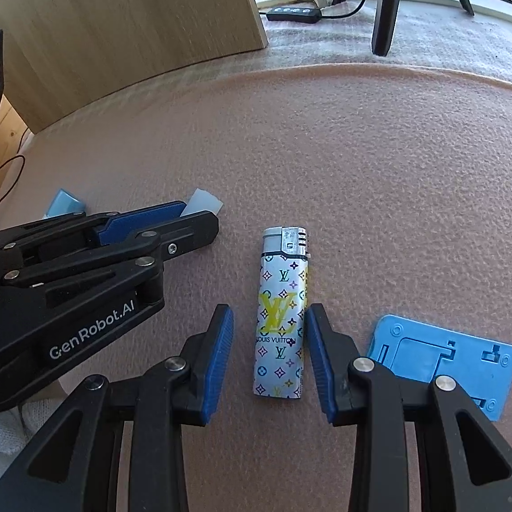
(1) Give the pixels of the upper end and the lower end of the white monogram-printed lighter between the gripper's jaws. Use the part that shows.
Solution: column 282, row 226 and column 276, row 398
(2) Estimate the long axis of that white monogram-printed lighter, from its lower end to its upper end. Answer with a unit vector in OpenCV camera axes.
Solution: [0.06, -0.97, 0.25]
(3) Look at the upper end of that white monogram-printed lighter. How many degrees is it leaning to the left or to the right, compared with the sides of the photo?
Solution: Right by 2°.
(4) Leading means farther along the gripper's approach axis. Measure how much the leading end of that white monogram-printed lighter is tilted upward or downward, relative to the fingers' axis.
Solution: Up by 57°.
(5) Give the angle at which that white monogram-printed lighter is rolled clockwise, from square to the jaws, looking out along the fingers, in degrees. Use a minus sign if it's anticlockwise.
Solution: 3
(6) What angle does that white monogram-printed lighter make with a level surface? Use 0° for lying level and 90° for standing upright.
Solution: 3°.
